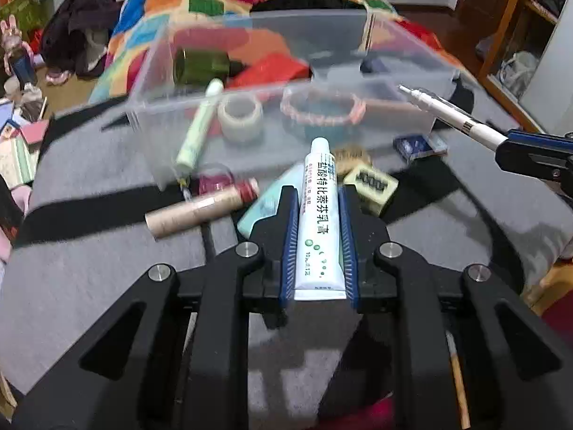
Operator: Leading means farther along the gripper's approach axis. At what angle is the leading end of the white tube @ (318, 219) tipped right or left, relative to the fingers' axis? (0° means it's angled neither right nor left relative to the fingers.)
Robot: 1 deg right.
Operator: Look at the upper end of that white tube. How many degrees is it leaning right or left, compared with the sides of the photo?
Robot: 1 deg right.
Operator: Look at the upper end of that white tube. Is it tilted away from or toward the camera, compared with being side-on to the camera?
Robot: Away.
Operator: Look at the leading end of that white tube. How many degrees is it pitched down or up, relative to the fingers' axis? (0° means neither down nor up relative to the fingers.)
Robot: 9 deg up.
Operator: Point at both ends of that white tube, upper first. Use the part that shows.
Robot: (320, 137) and (317, 300)
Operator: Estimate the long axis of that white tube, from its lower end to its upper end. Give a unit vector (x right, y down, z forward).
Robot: [0.10, -0.68, 0.73]
